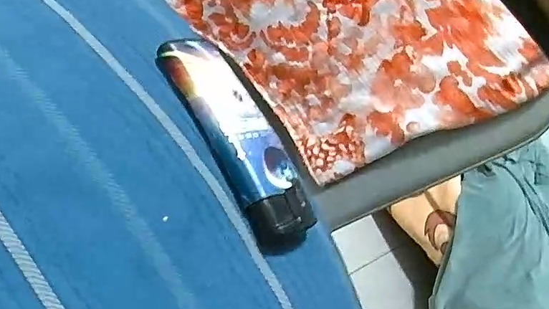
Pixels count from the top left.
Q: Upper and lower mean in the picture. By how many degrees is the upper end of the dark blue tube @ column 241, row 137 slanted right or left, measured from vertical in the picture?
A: 30 degrees left
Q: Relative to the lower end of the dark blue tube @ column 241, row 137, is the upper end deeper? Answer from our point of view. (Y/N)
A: Y
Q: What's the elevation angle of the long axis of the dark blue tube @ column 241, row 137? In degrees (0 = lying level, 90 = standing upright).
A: 1 degree
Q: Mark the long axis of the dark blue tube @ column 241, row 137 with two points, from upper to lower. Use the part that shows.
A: column 176, row 37 and column 293, row 244
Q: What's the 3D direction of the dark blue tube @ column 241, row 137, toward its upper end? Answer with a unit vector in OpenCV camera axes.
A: [-0.41, -0.87, 0.27]
